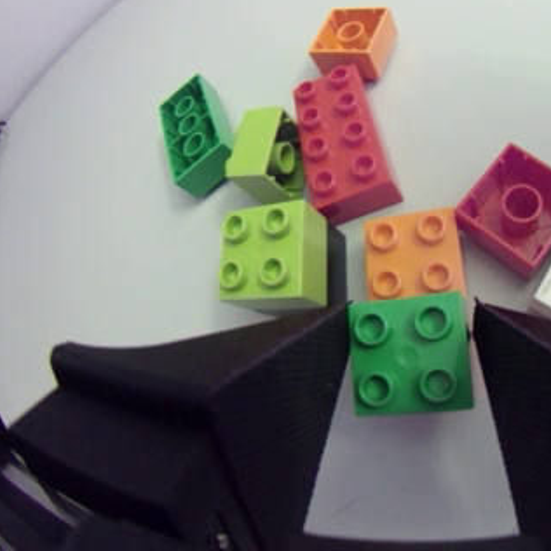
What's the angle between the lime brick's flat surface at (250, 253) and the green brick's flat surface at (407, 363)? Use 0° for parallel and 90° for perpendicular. 7 degrees
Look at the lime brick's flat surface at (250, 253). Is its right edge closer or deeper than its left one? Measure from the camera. closer
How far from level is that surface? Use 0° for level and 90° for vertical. 3 degrees
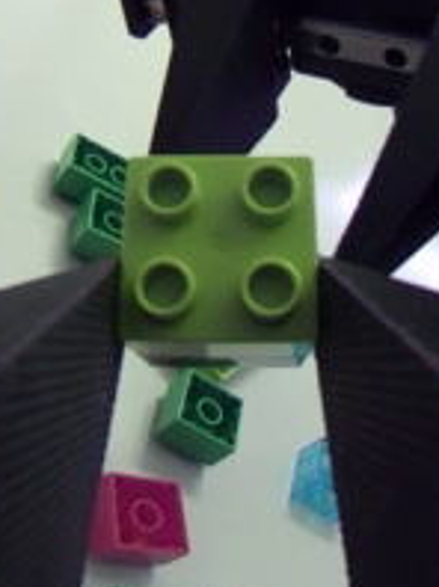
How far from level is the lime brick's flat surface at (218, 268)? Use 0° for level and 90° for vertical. 45 degrees
